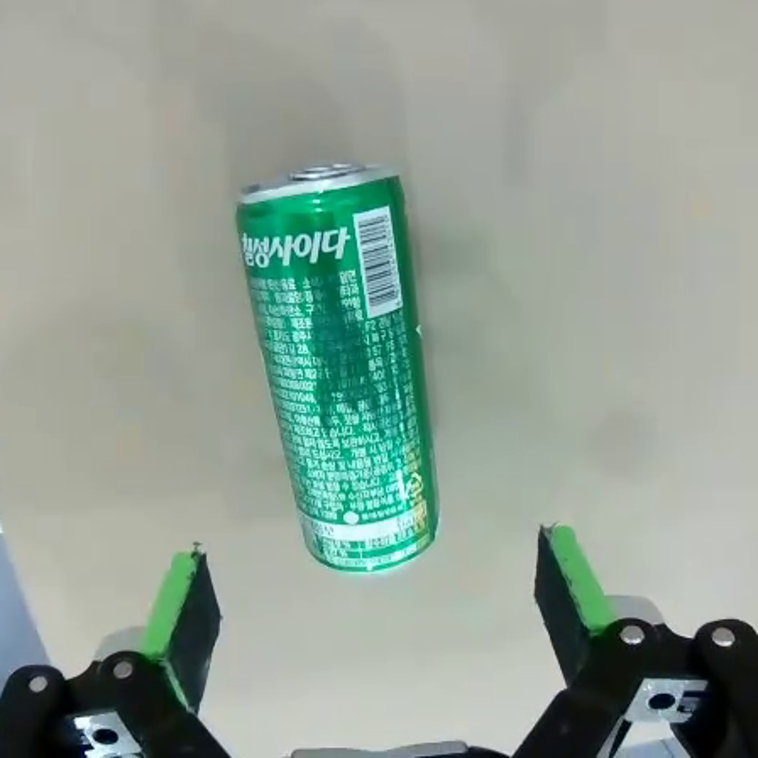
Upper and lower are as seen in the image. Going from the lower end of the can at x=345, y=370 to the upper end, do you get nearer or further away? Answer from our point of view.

Nearer.

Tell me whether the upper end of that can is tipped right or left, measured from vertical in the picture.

Left.

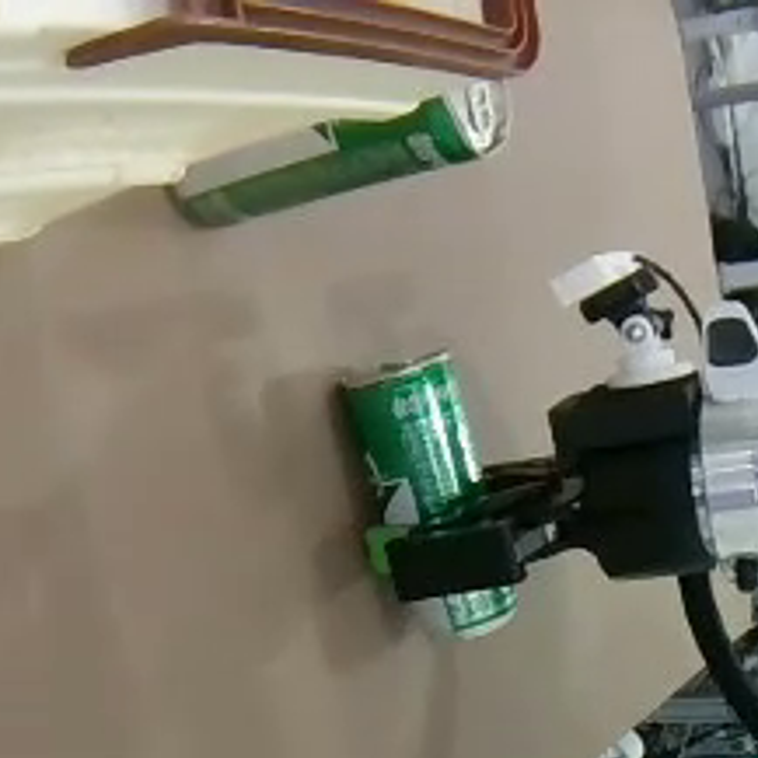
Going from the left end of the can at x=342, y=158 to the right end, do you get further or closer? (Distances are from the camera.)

Closer.

